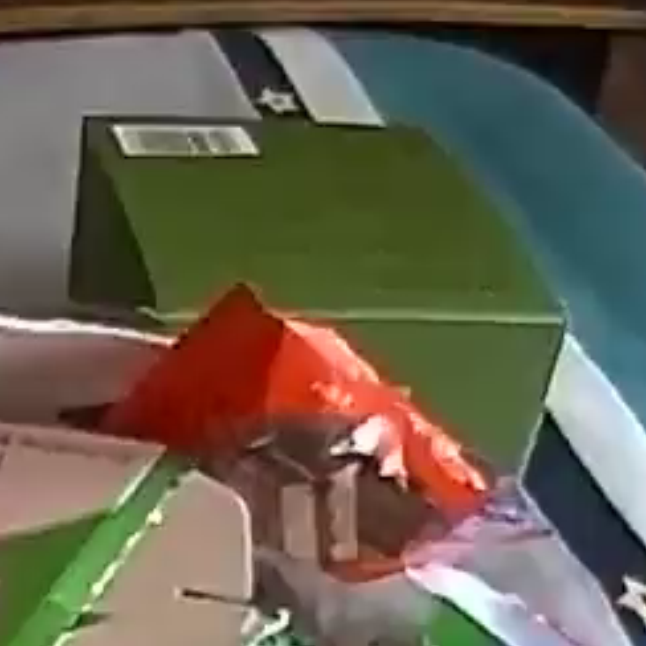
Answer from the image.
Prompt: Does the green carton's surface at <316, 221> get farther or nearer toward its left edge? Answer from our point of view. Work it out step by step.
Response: Normal (right, down, forward): [0.17, -0.82, -0.54]
Result: nearer

